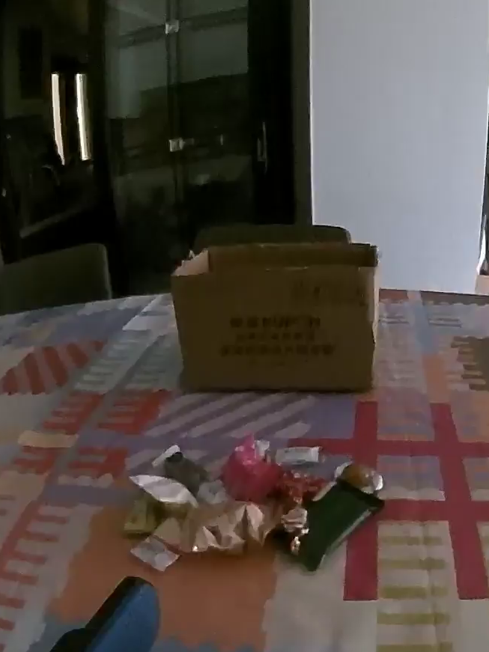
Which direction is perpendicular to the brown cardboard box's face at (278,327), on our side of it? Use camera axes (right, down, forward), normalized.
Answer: [-0.24, 0.38, -0.89]
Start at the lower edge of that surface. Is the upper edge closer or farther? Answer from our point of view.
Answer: closer
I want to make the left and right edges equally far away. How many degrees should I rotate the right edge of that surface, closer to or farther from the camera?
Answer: turn it 11 deg farther from the camera
